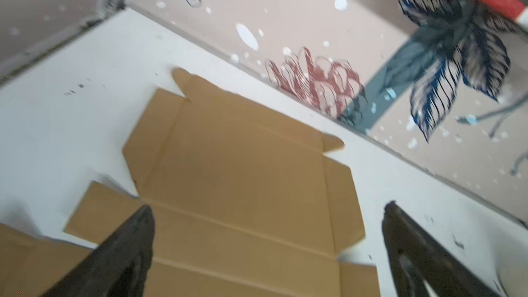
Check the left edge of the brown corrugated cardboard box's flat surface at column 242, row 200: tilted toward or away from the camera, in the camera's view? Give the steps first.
Normal (right, down, forward): [0.45, -0.50, -0.74]
Result: toward the camera

